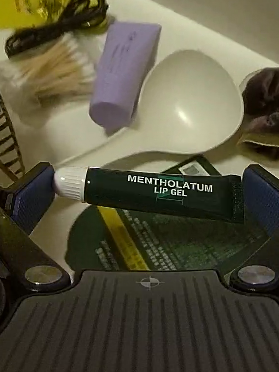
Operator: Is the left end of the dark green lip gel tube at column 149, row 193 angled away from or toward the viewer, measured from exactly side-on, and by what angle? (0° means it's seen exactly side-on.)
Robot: 3° toward
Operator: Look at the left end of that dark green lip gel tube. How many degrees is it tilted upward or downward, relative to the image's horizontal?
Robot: 7° up
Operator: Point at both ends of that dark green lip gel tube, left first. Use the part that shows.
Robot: column 54, row 179 and column 245, row 201
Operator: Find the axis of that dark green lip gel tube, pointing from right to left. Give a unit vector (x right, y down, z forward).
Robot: (-0.99, -0.12, -0.02)
